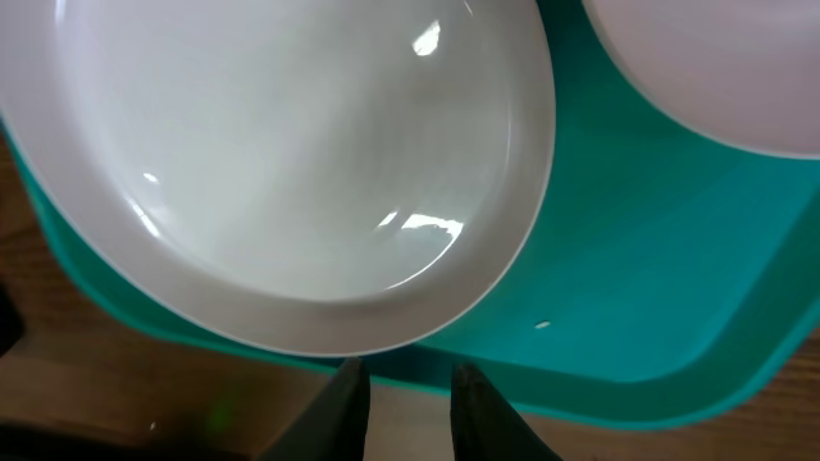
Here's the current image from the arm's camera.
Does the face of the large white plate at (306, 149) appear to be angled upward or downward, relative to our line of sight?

downward

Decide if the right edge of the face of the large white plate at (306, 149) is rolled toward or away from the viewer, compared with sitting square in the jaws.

toward the viewer

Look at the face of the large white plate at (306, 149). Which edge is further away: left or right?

the left edge

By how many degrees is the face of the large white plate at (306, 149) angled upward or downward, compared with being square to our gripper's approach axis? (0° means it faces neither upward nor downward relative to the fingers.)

downward by 3°

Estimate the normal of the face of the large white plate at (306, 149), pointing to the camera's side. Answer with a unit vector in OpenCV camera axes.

x=-0.16, y=0.48, z=-0.86

